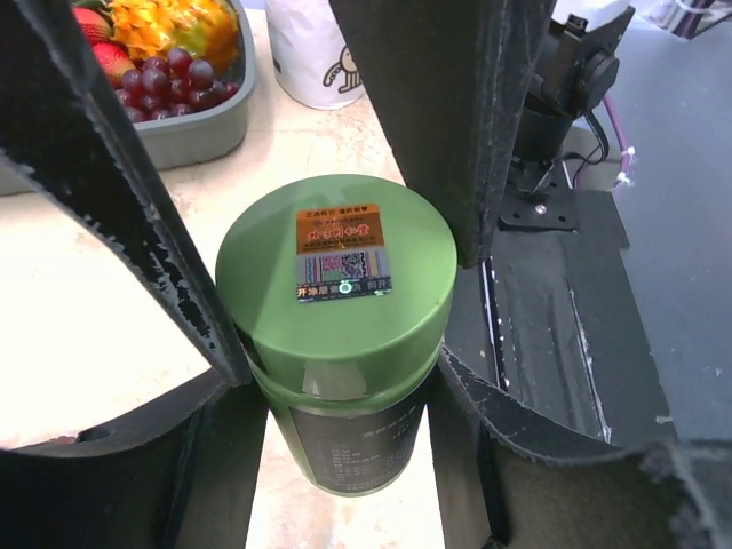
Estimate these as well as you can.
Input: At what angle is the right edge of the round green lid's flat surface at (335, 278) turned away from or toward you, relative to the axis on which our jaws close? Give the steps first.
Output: Normal (right, down, forward): x=-0.02, y=-0.61, z=-0.79
Line between the fingertips: x=1.00, y=0.00, z=0.00
Result: 1 deg toward
